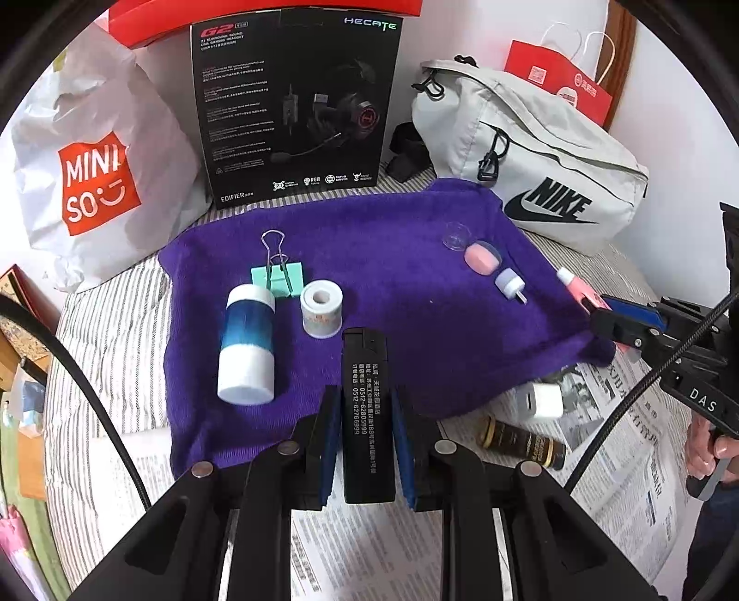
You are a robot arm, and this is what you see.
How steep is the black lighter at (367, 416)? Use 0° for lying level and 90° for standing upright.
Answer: 4°.
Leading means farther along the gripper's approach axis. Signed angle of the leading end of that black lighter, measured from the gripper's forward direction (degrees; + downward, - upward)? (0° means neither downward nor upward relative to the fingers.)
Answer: -46
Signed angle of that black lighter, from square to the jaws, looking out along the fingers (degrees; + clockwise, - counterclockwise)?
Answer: -3
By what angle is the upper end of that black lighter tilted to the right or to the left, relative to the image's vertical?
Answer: Left by 3°.
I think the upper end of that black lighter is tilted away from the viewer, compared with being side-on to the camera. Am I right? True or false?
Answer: True.
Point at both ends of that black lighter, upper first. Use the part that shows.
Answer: (363, 327) and (372, 503)
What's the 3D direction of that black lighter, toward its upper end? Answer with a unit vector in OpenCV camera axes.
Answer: (-0.05, -0.84, 0.54)
